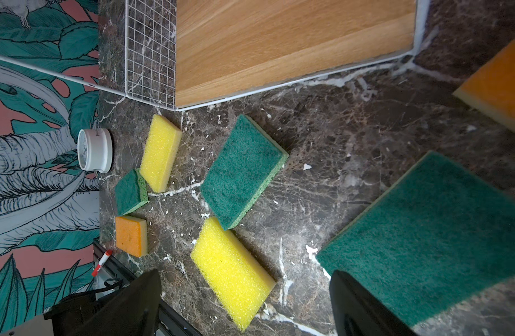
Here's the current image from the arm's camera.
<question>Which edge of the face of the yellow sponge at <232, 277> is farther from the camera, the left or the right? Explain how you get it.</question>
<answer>Normal (right, down, forward): (-0.55, -0.01, -0.84)
Result: the left edge</answer>
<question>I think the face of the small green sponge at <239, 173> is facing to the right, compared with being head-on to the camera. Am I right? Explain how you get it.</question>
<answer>Normal (right, down, forward): (-0.54, -0.01, -0.84)
Result: no</answer>
